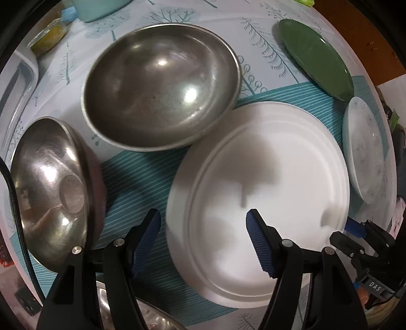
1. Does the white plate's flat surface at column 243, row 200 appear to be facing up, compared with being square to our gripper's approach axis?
Yes.
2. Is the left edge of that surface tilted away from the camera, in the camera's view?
No.
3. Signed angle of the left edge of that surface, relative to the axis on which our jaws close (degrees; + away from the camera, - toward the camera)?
-3
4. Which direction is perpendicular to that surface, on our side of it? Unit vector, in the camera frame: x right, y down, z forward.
x=0.08, y=-0.08, z=-0.99
